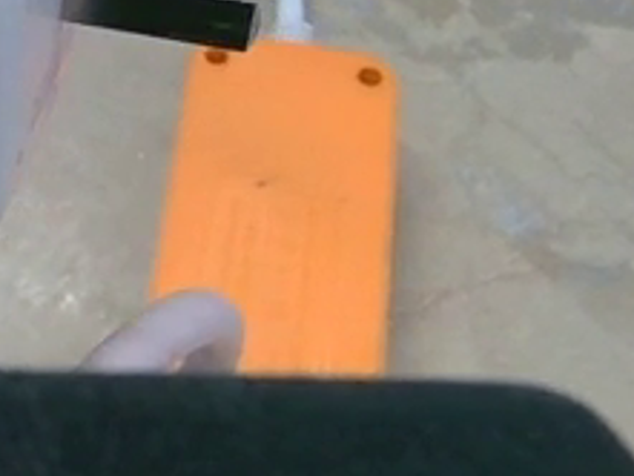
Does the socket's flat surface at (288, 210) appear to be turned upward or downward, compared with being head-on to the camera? up
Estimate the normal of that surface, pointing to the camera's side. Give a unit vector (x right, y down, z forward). (0.11, -0.48, -0.87)
